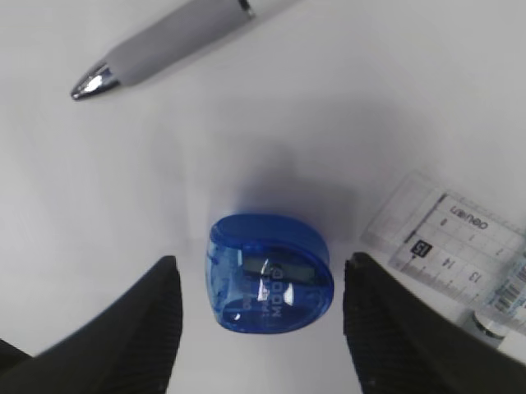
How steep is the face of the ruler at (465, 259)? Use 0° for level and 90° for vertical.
2°
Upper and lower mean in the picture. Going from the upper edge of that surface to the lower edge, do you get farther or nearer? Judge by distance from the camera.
farther
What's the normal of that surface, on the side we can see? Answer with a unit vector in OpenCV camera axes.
(-0.04, 0.42, -0.91)
